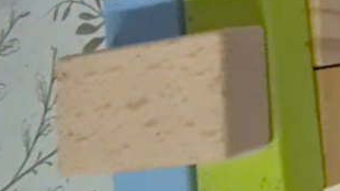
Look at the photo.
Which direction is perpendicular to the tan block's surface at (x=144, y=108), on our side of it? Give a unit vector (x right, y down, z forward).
x=-0.77, y=0.08, z=-0.63
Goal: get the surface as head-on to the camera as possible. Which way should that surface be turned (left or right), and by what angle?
turn it right by 52 degrees
